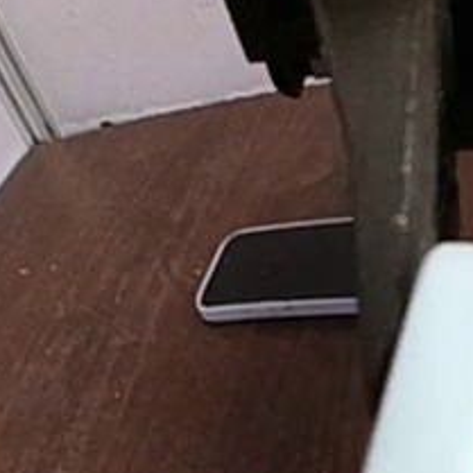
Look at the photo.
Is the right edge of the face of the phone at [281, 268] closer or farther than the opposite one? closer
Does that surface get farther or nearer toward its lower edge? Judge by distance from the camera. nearer
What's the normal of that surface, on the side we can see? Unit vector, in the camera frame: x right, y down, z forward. (-0.37, -0.75, -0.55)
